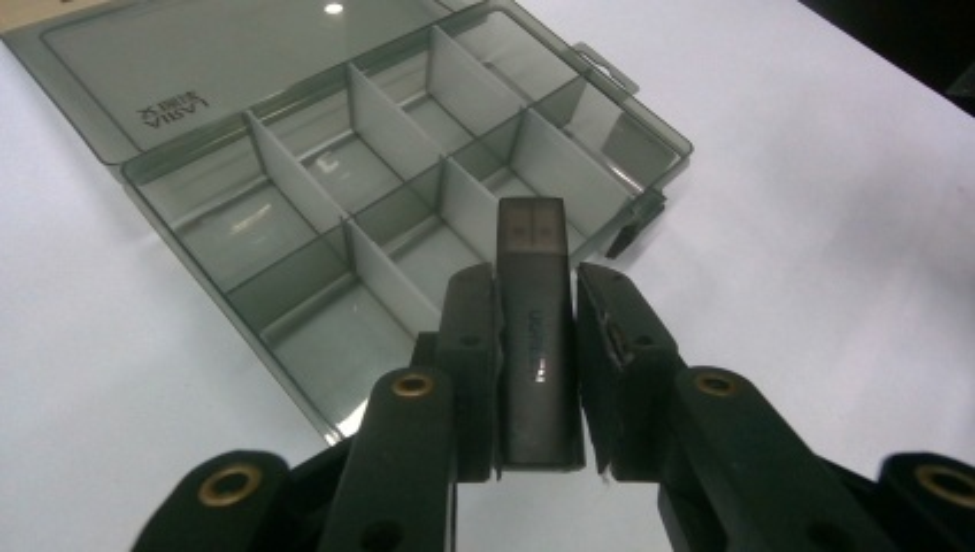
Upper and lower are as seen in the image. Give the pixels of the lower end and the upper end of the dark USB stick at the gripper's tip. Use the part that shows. (542, 470) and (530, 197)
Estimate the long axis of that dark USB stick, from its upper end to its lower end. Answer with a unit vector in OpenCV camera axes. (0.00, 0.91, -0.42)
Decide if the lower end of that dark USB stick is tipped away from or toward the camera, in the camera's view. toward the camera
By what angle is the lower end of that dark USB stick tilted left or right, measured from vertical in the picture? right by 3 deg
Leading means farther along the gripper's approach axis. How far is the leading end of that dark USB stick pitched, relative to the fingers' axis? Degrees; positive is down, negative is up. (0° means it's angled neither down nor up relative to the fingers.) -48
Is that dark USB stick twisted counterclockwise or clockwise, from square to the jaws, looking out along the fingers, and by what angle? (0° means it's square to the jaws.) 0 deg
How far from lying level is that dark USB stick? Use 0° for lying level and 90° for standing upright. 3 deg
